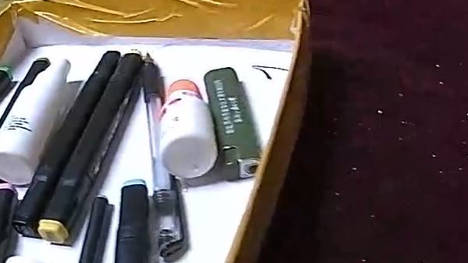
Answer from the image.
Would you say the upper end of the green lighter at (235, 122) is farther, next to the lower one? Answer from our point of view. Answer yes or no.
Yes.
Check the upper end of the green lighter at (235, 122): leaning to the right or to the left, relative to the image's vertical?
To the left.
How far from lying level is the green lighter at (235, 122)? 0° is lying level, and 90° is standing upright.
0°.
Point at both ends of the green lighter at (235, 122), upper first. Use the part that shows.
(219, 68) and (249, 177)
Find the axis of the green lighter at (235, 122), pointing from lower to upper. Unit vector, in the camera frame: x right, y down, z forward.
(-0.17, -0.66, 0.73)
